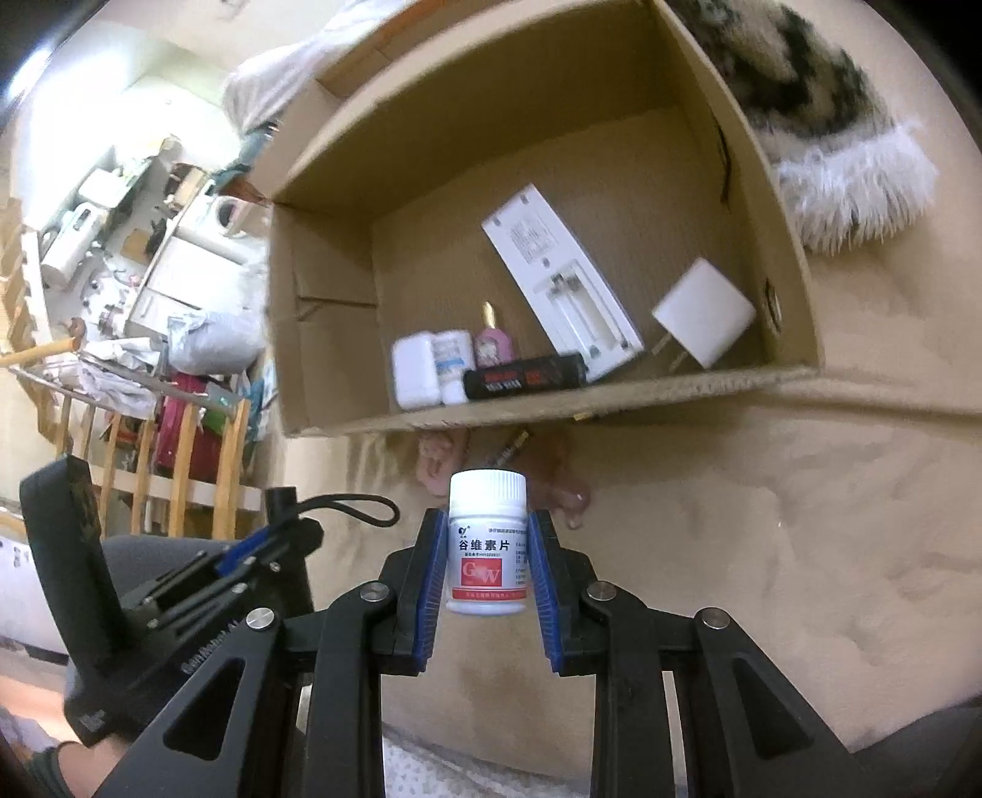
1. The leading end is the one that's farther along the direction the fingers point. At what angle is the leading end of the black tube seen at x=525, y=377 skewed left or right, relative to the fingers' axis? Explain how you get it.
Ends: left x=463, y=387; right x=588, y=368
Axis, right to left (right, down, forward): x=-0.79, y=0.10, z=0.60
Fingers: x=-0.01, y=-0.19, z=0.98
Result: 53° left
